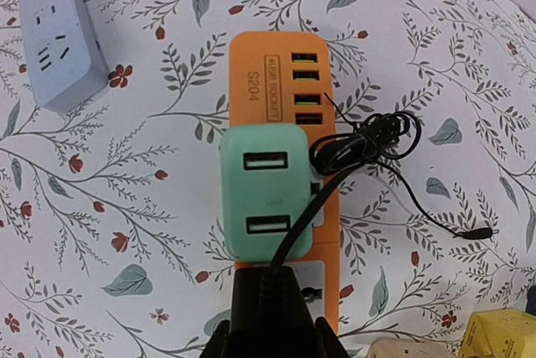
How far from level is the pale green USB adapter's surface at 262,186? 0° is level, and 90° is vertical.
3°
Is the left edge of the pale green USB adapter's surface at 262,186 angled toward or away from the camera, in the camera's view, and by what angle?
Toward by 6°
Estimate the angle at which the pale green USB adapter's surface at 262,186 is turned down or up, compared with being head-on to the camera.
0°
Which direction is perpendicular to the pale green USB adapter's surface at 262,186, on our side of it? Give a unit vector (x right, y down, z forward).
[0.13, -0.02, -0.99]
